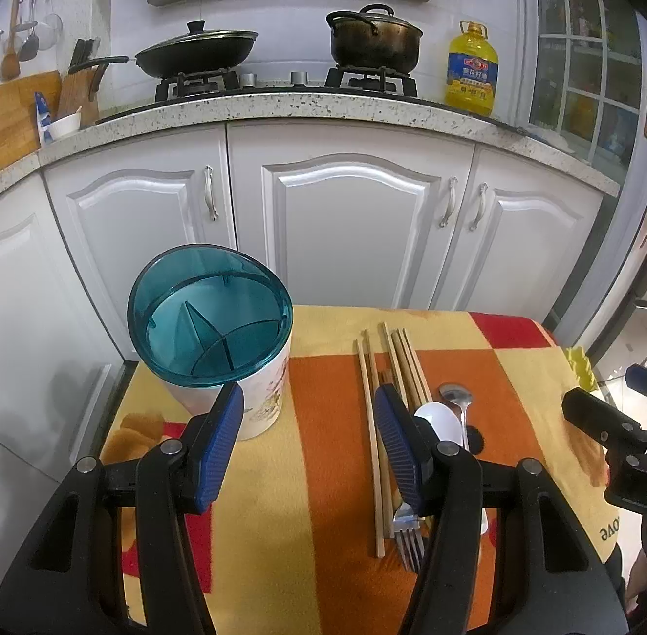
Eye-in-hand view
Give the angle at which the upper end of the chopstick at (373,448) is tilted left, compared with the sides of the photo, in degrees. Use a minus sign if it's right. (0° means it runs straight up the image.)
6
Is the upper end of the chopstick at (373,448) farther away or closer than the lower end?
Farther away.
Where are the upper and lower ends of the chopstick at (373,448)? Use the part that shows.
(360,337) and (381,558)
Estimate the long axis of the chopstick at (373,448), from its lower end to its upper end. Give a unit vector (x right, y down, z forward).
(-0.03, -0.70, 0.71)
